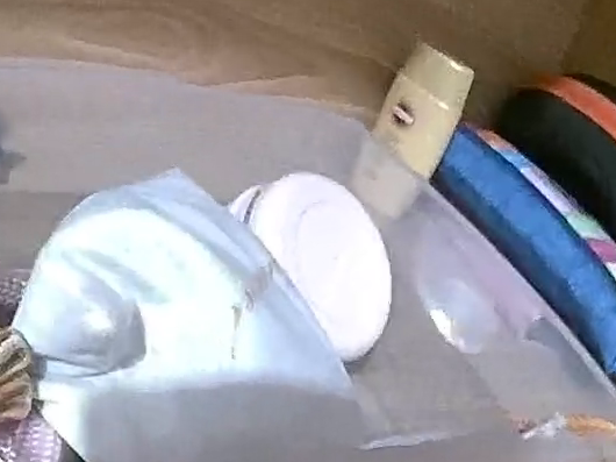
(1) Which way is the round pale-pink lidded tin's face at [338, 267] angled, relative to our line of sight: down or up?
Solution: Up
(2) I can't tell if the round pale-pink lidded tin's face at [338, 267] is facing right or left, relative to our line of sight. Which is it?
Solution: Right
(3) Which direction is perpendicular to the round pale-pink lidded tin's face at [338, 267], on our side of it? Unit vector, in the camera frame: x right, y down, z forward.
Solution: x=0.72, y=-0.26, z=-0.65
